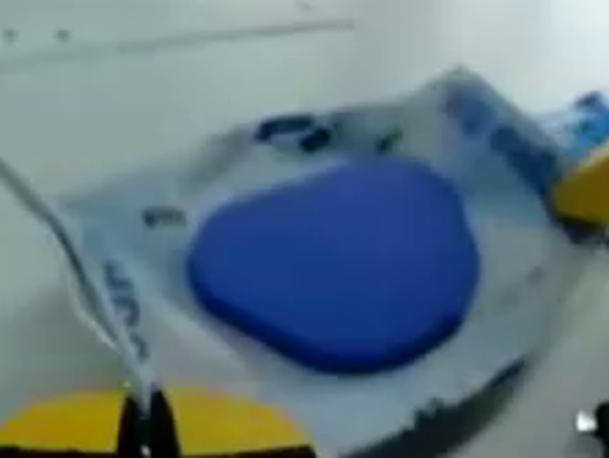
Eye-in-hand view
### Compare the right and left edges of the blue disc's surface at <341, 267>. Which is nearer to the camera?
left

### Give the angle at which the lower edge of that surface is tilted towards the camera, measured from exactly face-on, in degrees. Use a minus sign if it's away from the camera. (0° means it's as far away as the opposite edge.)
43

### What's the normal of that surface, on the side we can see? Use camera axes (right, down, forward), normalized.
x=0.34, y=-0.67, z=-0.66

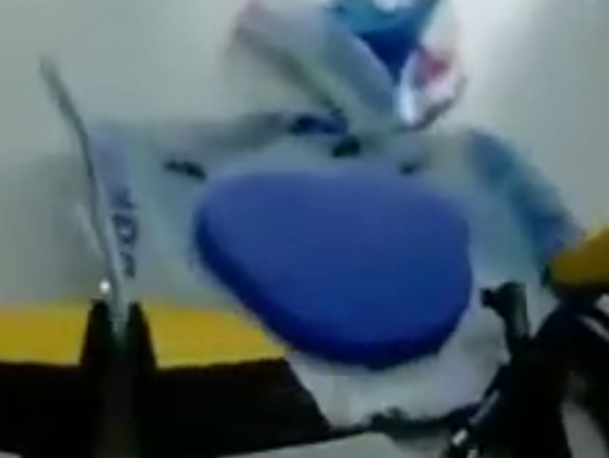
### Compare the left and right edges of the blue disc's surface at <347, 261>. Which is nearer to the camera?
left

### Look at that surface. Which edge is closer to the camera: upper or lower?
lower

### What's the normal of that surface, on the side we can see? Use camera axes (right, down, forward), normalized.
x=0.43, y=-0.67, z=-0.61

